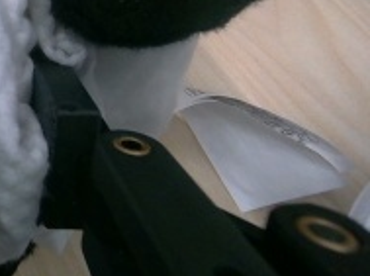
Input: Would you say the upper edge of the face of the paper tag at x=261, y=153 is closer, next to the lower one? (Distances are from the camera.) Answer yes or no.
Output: no
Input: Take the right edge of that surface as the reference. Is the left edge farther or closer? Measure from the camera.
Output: closer
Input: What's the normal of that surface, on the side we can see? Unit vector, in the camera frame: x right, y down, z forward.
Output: [0.35, -0.22, -0.91]
